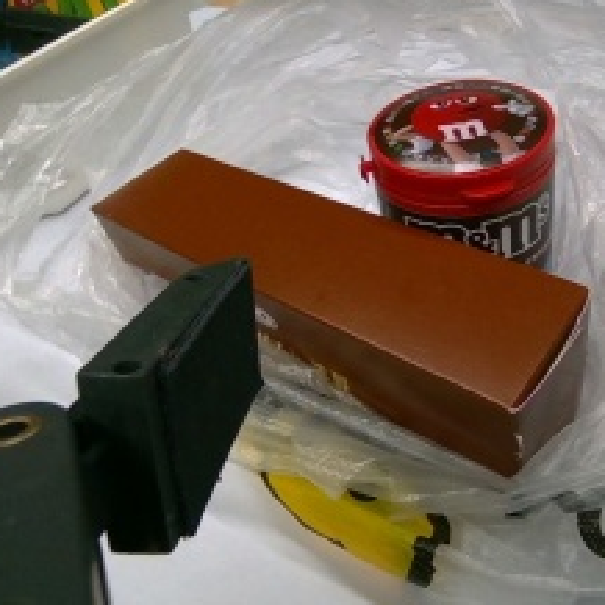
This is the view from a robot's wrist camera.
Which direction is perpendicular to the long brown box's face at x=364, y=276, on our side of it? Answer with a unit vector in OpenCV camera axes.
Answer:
(-0.27, -0.67, -0.69)
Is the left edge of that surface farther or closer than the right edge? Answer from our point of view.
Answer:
Farther
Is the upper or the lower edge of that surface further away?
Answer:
Upper
